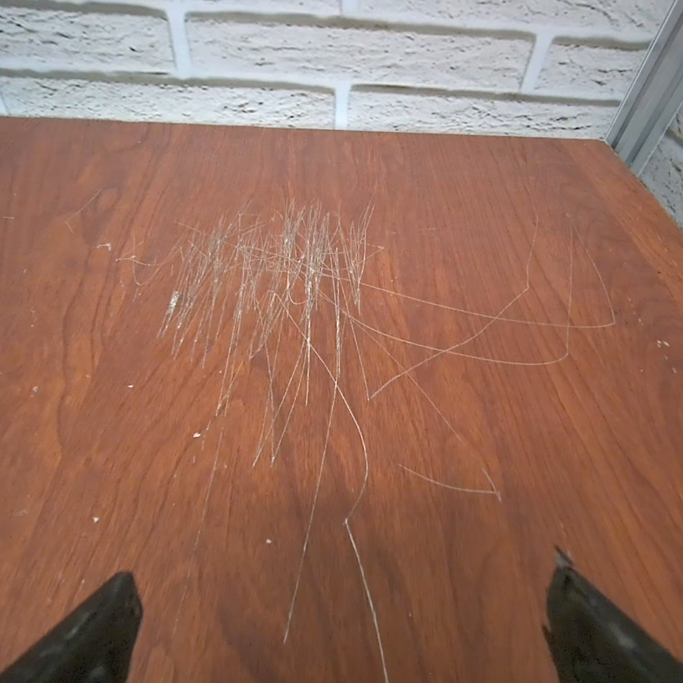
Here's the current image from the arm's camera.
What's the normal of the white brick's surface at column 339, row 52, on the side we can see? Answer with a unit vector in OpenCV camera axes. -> [0.04, 0.76, -0.65]
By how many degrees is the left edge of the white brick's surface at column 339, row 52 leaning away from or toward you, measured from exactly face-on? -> toward me by 2 deg
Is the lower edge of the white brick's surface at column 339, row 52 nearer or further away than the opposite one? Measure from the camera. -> further away
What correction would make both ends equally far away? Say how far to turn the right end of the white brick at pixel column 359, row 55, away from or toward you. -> turn it toward me by 6 deg
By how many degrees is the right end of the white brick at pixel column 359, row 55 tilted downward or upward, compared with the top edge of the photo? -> downward by 4 deg
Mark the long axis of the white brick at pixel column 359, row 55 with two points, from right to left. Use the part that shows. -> column 526, row 68 and column 189, row 43
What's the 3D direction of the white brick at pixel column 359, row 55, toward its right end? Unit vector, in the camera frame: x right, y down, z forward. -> [1.00, 0.01, 0.06]
